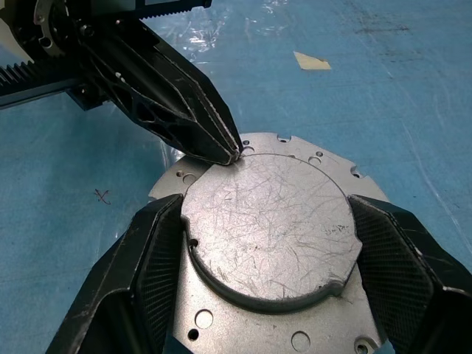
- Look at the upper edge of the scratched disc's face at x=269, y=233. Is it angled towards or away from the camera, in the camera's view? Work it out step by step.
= Normal (right, down, forward): (-0.01, -0.65, -0.76)
Result: away from the camera
